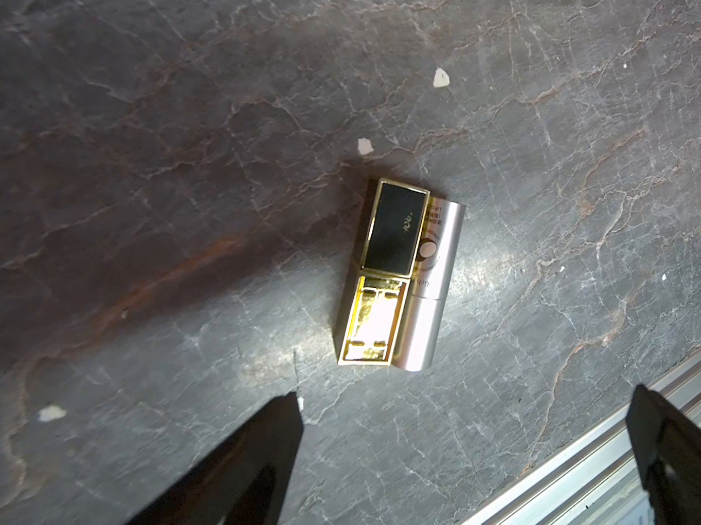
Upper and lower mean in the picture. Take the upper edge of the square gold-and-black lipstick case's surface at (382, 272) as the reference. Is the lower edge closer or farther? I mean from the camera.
farther

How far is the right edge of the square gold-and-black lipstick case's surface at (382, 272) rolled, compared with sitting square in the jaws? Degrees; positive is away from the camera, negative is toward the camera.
25

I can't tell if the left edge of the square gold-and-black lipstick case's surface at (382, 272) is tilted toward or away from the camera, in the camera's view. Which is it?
toward

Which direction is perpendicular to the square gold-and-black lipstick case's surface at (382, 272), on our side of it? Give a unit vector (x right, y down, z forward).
(0.13, 0.27, -0.95)

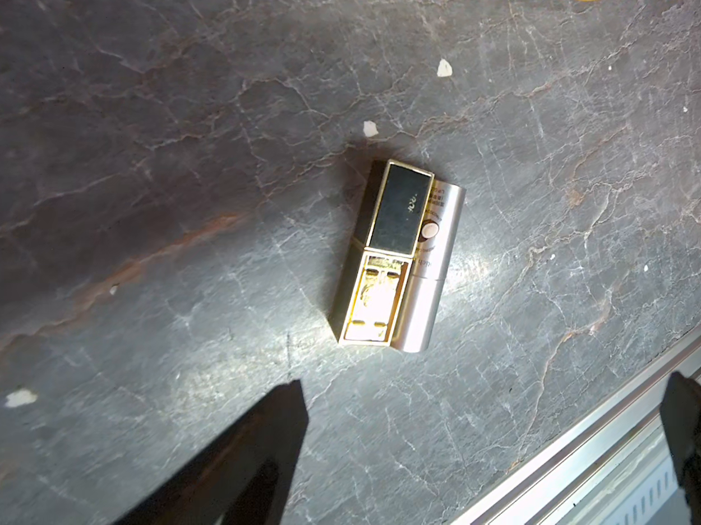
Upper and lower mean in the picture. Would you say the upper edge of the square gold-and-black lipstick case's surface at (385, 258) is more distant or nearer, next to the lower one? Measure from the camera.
nearer

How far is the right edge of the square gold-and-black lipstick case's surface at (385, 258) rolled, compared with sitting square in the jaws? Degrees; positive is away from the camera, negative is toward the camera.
31

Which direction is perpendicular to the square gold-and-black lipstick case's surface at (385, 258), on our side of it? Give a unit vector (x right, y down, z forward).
(0.21, 0.27, -0.94)

